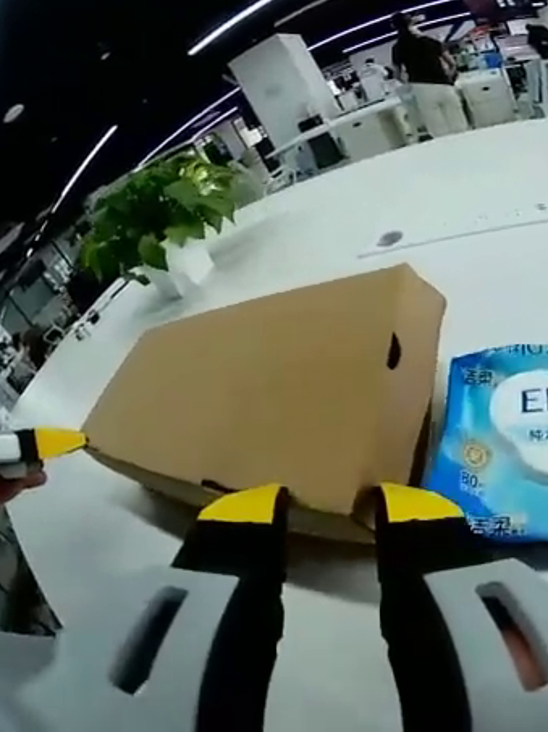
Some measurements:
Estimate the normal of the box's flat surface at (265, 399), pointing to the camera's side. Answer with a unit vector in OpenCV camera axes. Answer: x=-0.54, y=-0.58, z=-0.60
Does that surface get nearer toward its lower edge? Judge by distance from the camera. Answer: yes
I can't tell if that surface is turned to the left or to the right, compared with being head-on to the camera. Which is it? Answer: left
